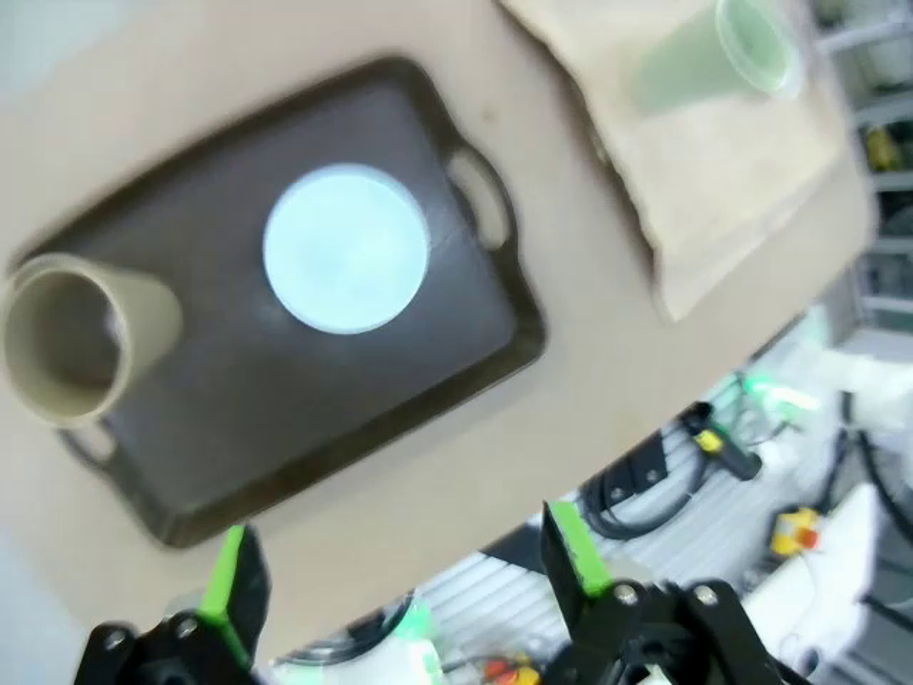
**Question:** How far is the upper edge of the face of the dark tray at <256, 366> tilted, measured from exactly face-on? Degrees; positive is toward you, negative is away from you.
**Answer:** 10

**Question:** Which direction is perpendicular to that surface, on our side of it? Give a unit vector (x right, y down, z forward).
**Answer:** [0.29, 0.14, -0.95]

